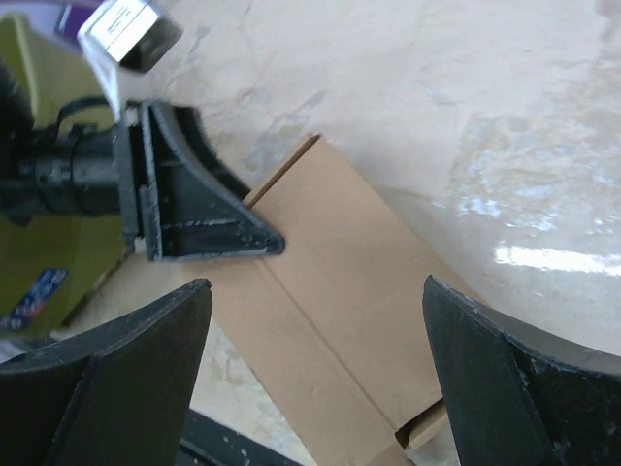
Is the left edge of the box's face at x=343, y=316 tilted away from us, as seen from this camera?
yes
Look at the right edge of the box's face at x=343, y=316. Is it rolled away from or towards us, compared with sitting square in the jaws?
towards us
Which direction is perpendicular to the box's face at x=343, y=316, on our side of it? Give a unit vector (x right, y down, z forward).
[-0.33, -0.08, -0.94]
